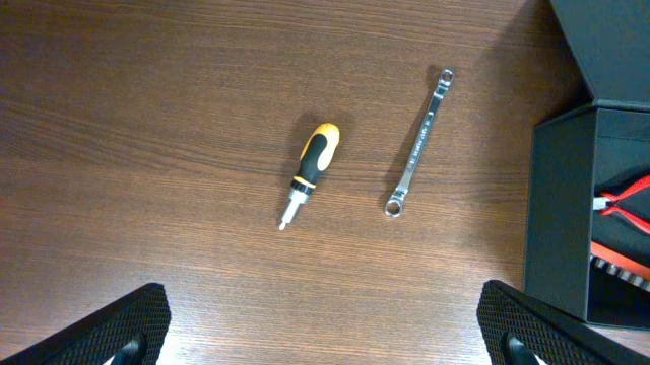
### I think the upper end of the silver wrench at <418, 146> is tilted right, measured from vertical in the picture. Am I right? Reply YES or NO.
YES

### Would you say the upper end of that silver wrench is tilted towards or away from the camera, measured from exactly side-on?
away

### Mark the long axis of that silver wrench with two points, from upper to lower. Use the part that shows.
<448, 69> and <391, 216>

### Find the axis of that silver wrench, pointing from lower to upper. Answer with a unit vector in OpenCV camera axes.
(0.38, -0.92, 0.08)

